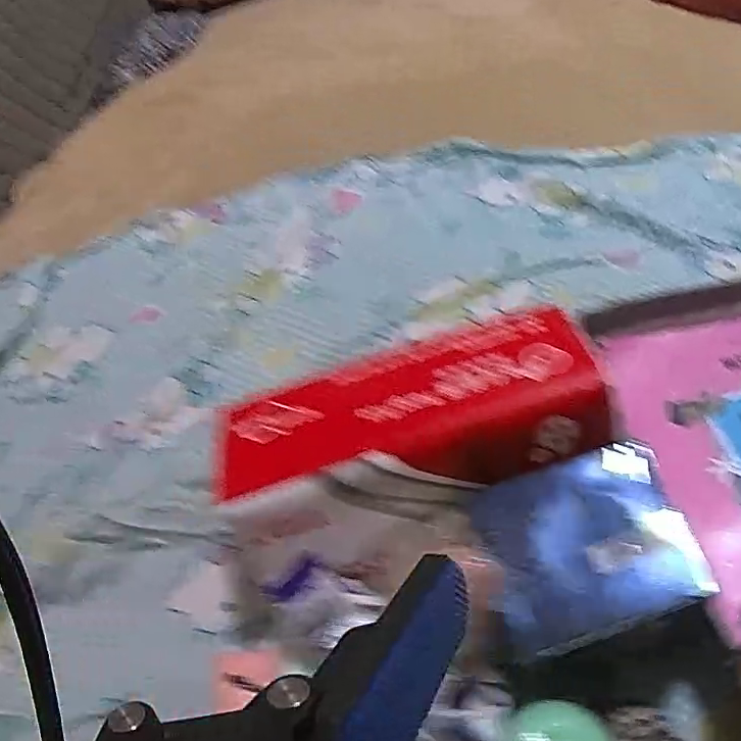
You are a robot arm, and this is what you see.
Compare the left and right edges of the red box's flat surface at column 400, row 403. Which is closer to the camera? Right.
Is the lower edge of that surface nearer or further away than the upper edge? Nearer.
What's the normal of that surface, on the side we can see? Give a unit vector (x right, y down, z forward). [-0.28, -0.72, -0.63]
